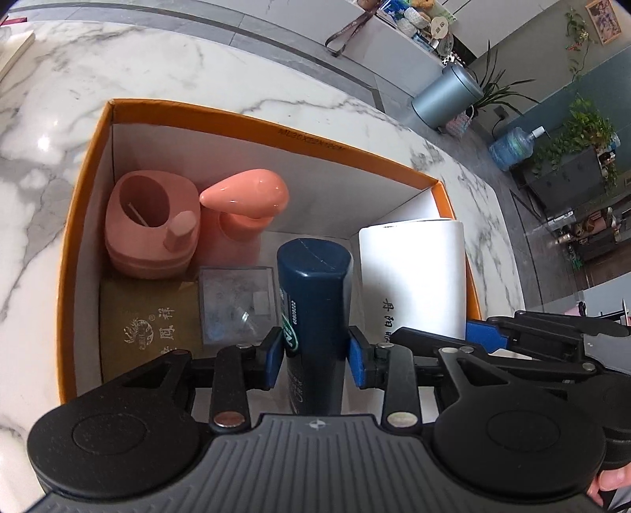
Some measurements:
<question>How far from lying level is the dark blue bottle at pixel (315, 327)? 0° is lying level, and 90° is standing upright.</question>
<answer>38°</answer>
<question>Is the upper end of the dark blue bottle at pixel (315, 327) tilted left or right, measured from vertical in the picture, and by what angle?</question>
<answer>1° left</answer>
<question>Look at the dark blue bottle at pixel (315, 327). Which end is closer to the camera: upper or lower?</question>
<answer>The upper end</answer>
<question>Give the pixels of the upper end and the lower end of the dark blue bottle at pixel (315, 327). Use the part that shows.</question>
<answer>(313, 238) and (317, 416)</answer>
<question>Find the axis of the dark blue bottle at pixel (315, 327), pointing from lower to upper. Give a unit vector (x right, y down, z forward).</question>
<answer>(-0.02, -0.92, -0.39)</answer>
